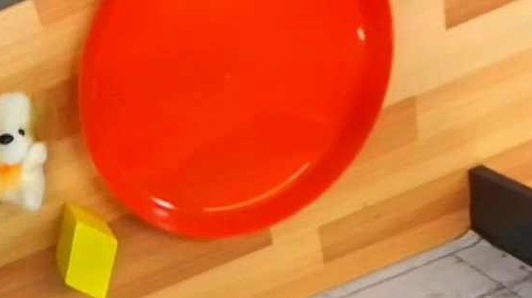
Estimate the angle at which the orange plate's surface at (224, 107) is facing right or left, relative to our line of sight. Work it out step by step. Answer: Normal (right, down, forward): (0.30, 0.22, -0.93)
Result: 14° right
